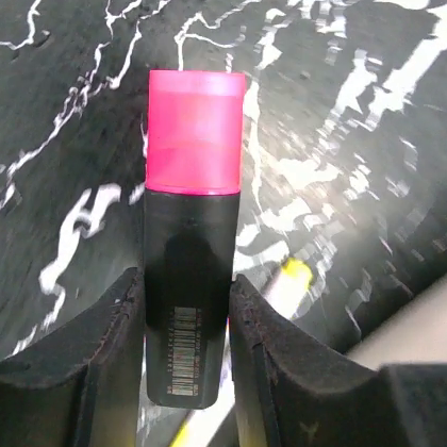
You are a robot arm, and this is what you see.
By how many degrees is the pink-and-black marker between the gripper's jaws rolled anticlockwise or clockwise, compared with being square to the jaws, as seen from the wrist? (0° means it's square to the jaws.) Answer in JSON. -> {"direction": "clockwise", "degrees": 3}
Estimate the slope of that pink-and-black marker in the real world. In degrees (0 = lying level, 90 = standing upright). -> 2 deg
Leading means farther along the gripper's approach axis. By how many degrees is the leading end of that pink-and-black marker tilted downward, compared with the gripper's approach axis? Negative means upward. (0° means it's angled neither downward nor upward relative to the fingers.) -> -57
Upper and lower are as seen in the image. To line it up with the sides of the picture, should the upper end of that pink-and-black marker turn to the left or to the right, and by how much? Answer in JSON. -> {"turn": "left", "degrees": 3}
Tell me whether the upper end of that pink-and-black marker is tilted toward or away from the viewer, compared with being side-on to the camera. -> toward
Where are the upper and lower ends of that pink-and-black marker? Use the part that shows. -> x=198, y=71 and x=180, y=407
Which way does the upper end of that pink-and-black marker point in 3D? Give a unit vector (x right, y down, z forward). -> [0.07, -0.95, -0.29]
